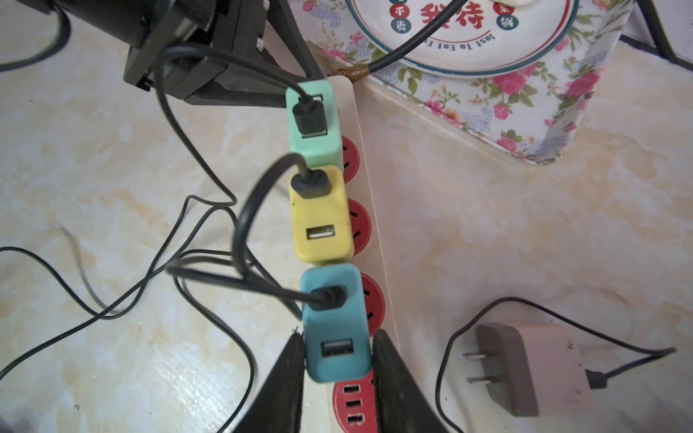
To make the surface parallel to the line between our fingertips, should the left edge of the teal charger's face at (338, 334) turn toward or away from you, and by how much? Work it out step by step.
Normal (right, down, forward): x=0.02, y=-0.20, z=-0.98
Line between the fingertips: x=1.00, y=0.01, z=0.03
Result: Turn it 1 degree toward me
